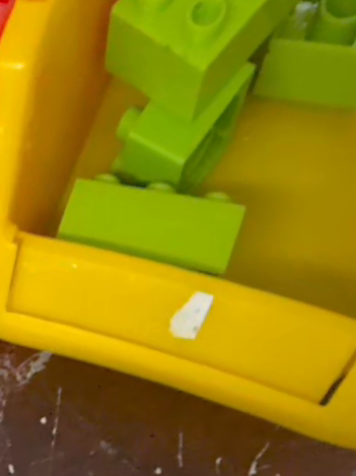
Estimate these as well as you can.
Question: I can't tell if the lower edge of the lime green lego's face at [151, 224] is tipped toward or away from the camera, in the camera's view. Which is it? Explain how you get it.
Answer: Normal (right, down, forward): x=0.15, y=-0.50, z=-0.85
Result: toward the camera

